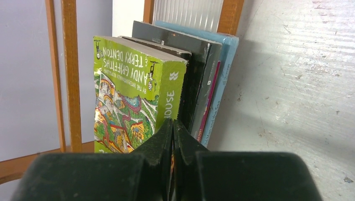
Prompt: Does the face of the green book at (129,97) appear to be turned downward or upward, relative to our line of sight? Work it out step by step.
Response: Normal (right, down, forward): [-0.74, 0.15, -0.66]
Result: down

